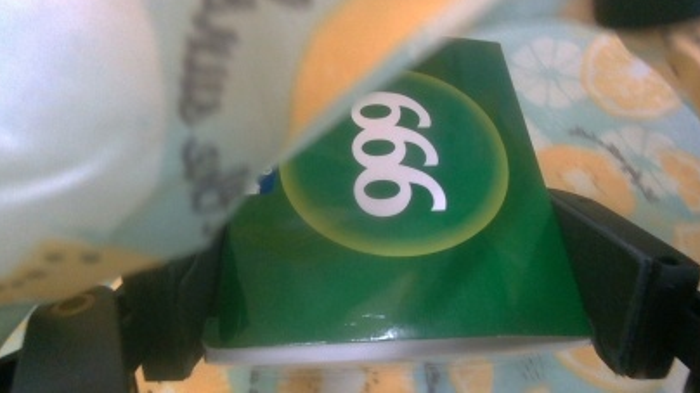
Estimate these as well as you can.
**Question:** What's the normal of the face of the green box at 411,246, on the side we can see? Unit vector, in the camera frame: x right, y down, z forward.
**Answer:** [0.05, -0.38, -0.92]

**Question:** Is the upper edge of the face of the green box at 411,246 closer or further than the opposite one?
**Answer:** further

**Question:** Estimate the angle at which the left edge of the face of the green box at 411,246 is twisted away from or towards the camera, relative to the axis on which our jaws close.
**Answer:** towards the camera by 3 degrees

